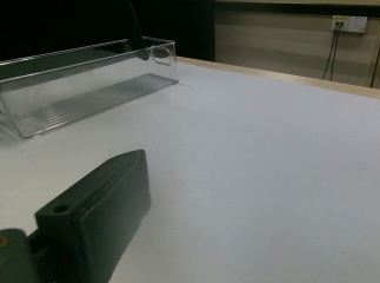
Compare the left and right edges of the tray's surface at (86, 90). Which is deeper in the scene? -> right
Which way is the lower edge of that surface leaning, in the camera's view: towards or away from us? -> away
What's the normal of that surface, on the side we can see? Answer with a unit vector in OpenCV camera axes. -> [0.68, 0.35, -0.64]
